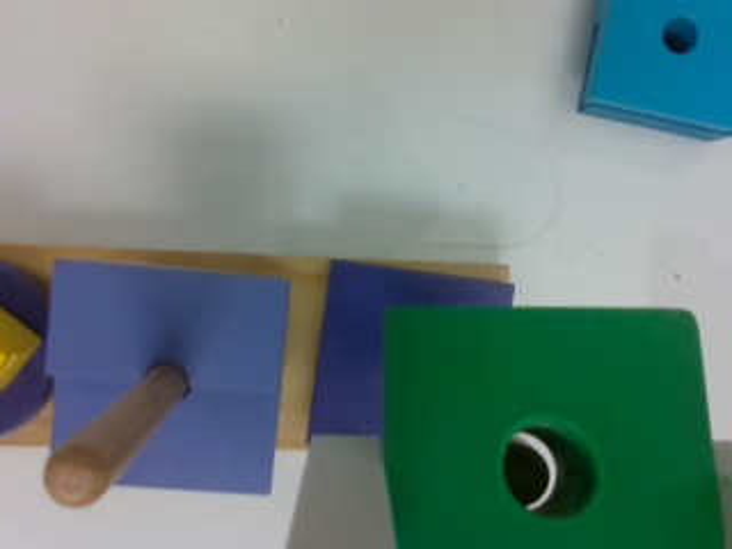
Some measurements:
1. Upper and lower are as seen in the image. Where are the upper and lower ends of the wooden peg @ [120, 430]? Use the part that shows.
[179, 367] and [55, 499]
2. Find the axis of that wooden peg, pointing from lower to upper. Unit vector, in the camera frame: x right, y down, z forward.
[-0.07, -0.08, 0.99]
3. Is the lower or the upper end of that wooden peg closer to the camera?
Lower.
